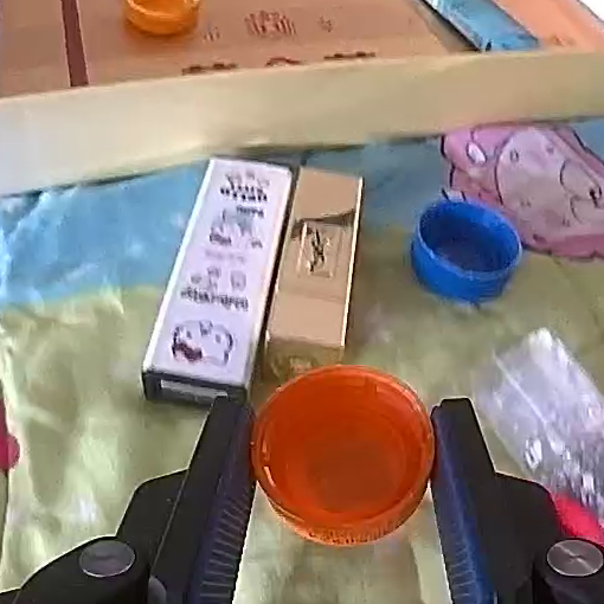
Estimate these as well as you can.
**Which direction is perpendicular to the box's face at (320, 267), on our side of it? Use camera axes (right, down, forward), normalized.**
x=0.05, y=-0.63, z=-0.77

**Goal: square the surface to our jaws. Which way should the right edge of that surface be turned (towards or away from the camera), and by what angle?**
turn it 5° towards the camera

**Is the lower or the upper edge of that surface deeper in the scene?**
the upper edge

